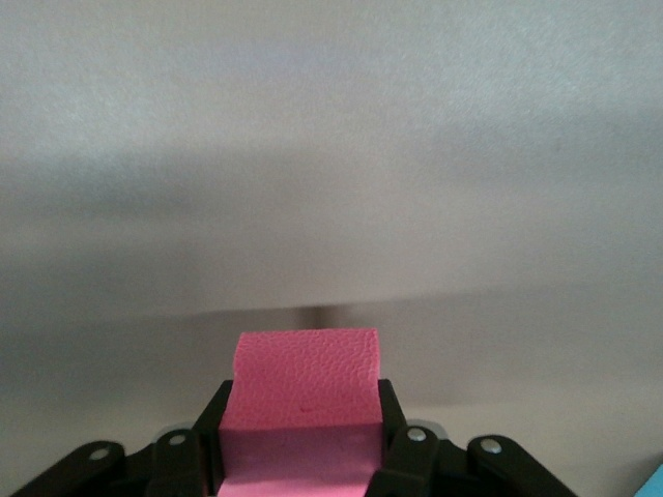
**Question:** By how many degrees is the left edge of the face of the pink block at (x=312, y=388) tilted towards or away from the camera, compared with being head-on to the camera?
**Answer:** 2 degrees away from the camera

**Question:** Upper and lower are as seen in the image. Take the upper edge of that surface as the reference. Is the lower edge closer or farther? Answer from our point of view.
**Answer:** closer

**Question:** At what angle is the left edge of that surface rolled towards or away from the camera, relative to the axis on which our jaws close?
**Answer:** 1 degree towards the camera

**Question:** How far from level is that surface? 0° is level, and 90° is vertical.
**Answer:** 88 degrees

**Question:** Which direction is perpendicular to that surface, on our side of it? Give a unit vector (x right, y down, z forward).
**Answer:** (0.00, -0.95, -0.32)

